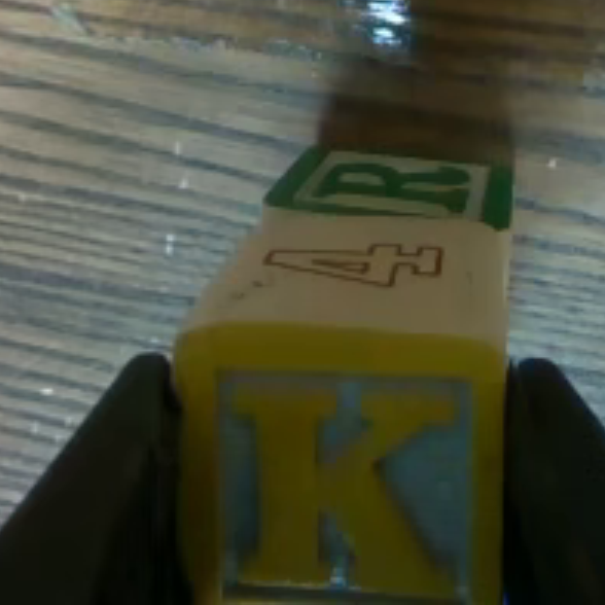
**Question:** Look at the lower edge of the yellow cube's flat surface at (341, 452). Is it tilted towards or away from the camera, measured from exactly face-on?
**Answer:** Away from the camera.

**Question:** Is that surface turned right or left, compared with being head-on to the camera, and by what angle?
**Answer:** 8° left.

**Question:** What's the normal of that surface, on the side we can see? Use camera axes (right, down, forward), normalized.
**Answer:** x=-0.17, y=0.25, z=-0.95

